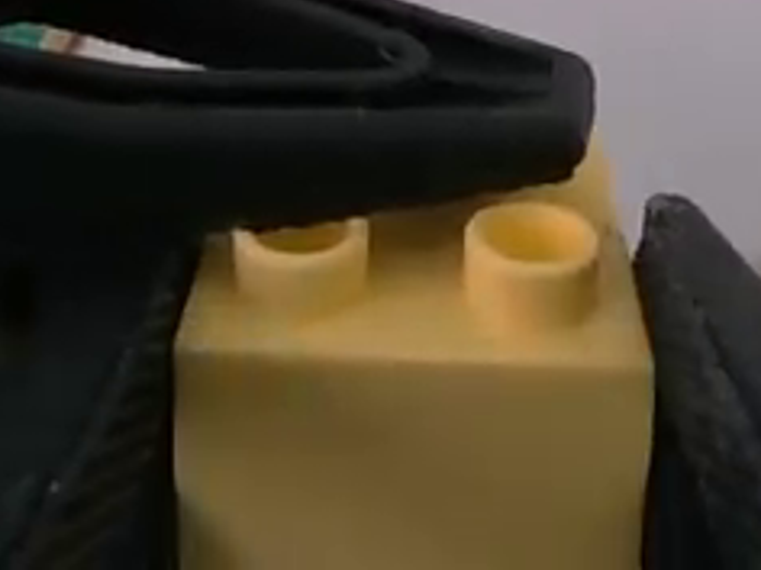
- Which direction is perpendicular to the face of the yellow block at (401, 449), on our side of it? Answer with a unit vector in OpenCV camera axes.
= (-0.01, 0.53, -0.85)
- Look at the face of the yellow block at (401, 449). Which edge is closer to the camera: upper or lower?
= Upper.
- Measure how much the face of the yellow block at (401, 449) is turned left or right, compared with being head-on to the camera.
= 1 degree right.
